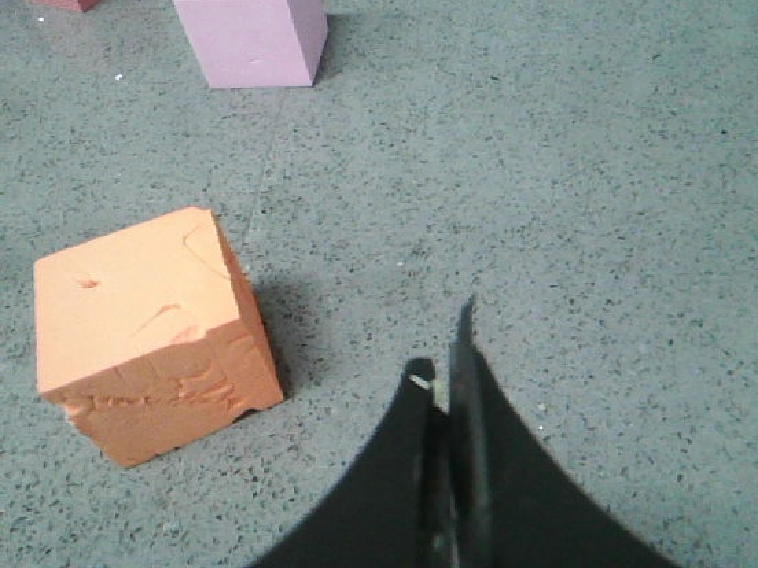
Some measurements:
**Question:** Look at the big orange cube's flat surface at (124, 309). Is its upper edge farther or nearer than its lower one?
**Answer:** farther

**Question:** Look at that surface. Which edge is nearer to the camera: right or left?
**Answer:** right

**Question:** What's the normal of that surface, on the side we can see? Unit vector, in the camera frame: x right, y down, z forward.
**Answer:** (-0.13, -0.60, -0.79)

